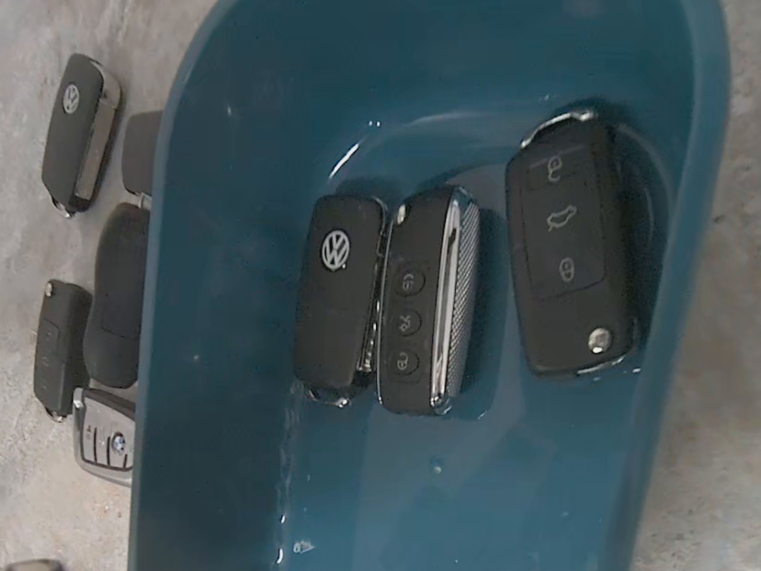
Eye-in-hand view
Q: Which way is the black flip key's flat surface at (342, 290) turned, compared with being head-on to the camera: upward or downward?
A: up
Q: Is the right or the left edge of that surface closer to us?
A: right
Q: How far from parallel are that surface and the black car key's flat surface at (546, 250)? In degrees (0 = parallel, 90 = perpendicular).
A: 1 deg
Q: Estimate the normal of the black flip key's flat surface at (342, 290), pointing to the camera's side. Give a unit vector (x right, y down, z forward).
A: [-0.53, -0.17, -0.83]
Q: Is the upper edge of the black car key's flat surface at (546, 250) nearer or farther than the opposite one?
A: farther
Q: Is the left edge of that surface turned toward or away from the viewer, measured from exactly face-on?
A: away
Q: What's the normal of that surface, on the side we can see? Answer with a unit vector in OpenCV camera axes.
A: [-0.54, -0.16, -0.82]
